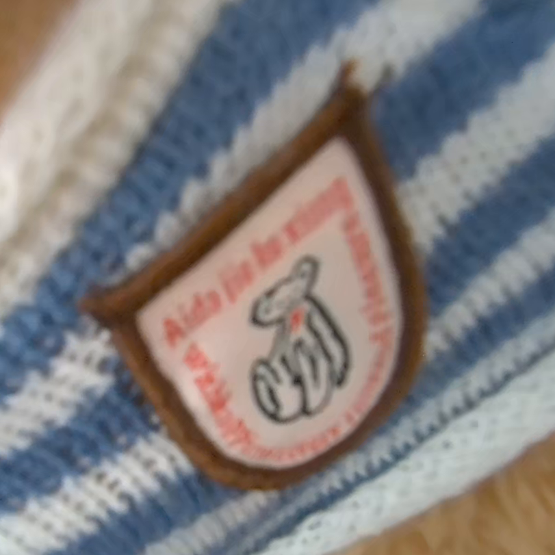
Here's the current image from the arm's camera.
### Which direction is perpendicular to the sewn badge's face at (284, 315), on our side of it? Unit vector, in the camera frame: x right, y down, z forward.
[0.46, 0.23, -0.86]

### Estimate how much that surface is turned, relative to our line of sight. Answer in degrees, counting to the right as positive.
29

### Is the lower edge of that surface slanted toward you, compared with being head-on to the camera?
No

